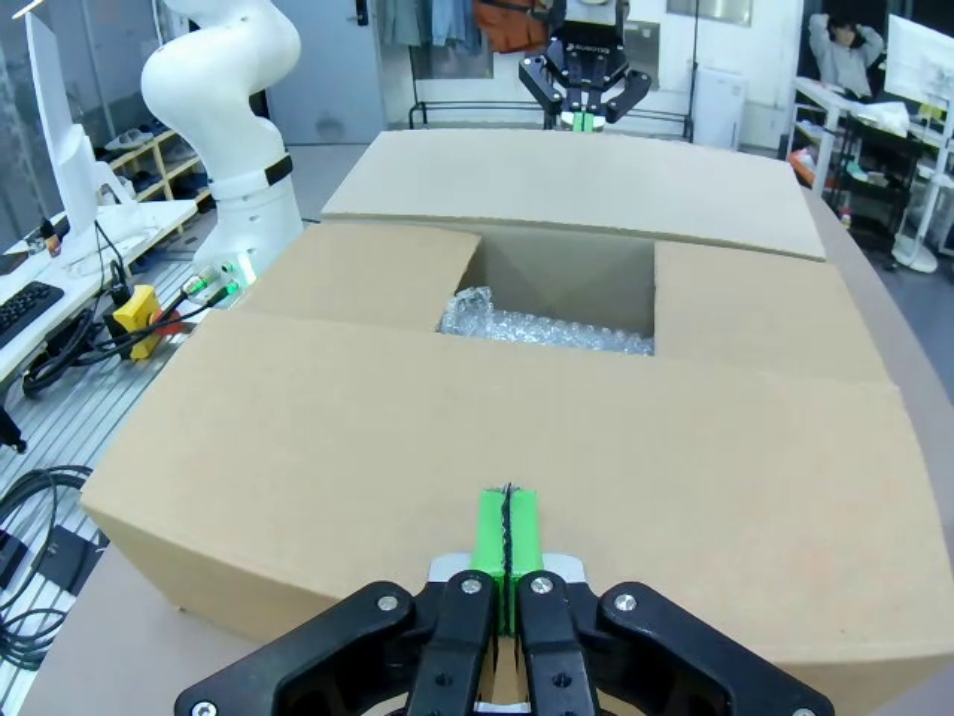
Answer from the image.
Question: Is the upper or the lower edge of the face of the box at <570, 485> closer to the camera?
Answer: The lower edge.

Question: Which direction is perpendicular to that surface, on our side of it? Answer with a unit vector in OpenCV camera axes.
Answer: [-0.05, -0.73, -0.68]

